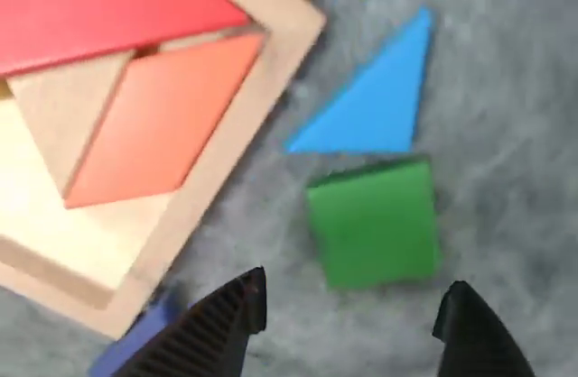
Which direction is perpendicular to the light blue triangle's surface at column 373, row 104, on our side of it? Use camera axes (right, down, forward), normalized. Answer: x=-0.03, y=0.38, z=-0.93
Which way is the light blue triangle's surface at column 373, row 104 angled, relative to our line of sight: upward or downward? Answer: Down
